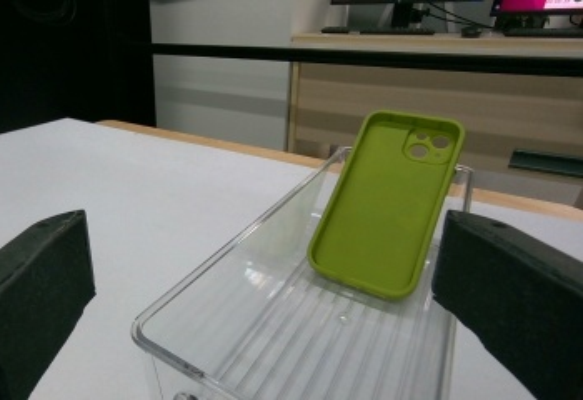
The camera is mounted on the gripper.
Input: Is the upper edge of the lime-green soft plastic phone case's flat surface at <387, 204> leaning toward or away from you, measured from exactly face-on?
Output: away from me
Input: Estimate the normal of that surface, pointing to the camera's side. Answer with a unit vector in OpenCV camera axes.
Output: (-0.15, -0.49, -0.86)
